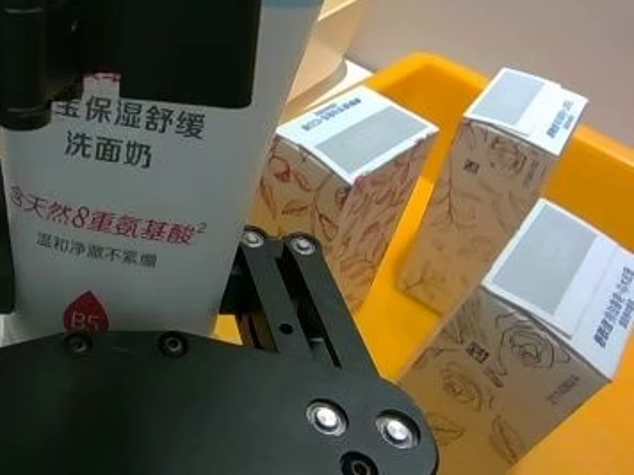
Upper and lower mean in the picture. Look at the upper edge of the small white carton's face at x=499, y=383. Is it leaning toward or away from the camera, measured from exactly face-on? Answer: Toward
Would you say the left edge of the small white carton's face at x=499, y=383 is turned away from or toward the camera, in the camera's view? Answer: Away
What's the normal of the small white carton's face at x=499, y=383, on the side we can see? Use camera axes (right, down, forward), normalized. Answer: (-0.52, 0.43, -0.74)
